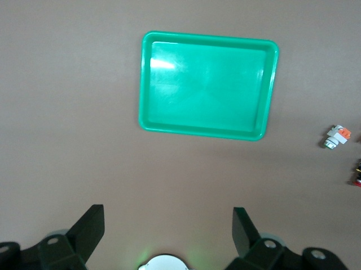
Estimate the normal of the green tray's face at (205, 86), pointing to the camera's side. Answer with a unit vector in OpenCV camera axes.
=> x=-0.06, y=0.23, z=-0.97
